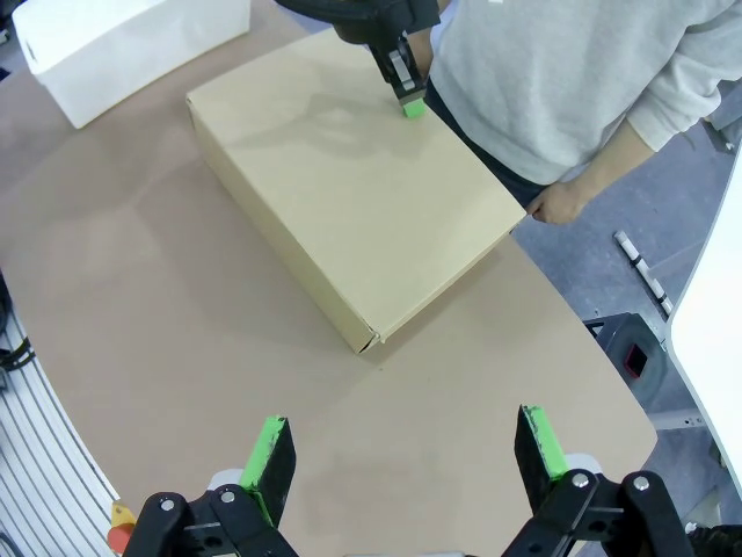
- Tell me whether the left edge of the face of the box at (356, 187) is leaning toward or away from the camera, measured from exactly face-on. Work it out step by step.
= Normal (right, down, forward): [0.16, -0.30, -0.94]
Result: toward
